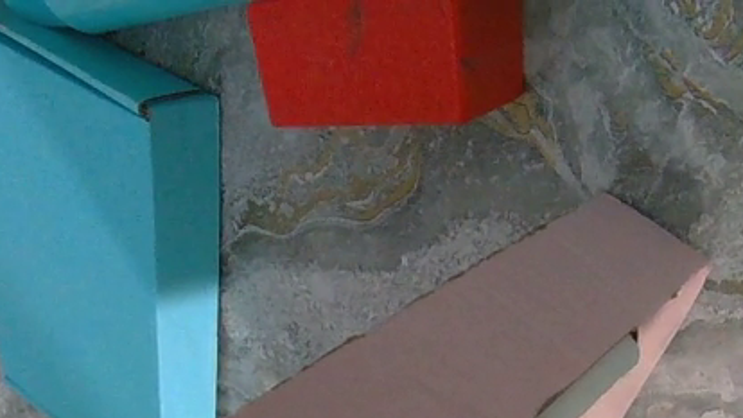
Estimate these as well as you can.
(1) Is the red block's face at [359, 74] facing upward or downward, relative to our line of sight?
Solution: Downward
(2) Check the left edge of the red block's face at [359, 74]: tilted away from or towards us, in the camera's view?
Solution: Away from us
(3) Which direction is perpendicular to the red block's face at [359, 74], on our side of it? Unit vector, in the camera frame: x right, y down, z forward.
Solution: x=-0.58, y=0.32, z=-0.75
